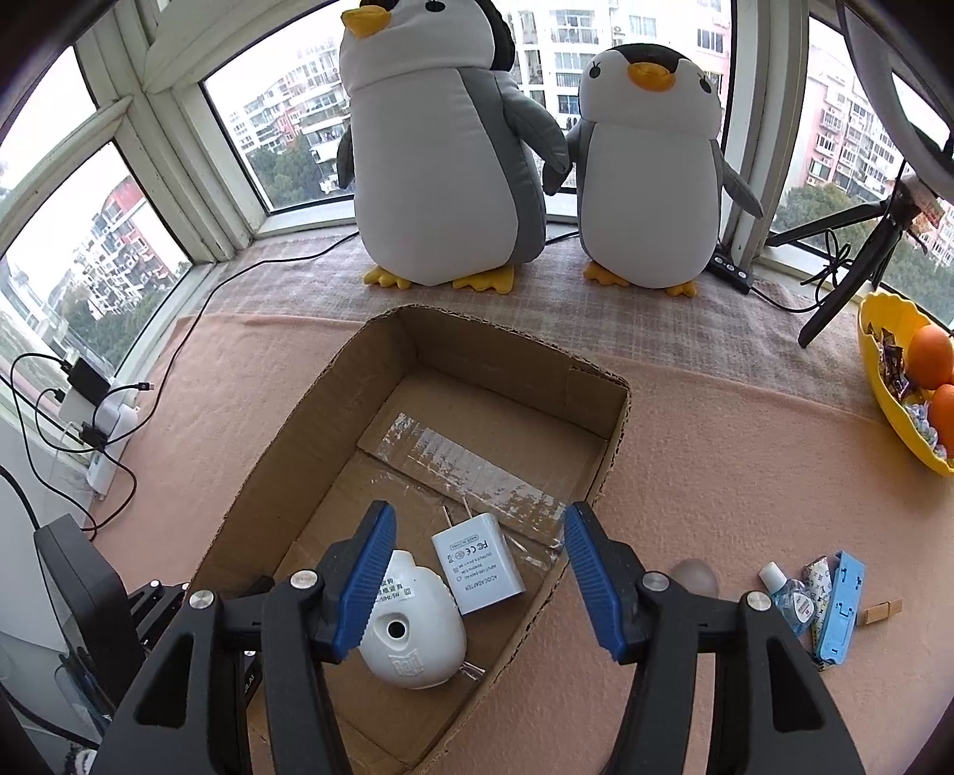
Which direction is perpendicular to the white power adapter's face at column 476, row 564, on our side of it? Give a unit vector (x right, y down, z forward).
(-0.26, -0.49, -0.83)

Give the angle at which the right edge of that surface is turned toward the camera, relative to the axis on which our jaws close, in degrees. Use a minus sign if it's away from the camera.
15

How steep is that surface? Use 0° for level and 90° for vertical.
7 degrees

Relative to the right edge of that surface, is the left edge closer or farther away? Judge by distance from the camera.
farther away

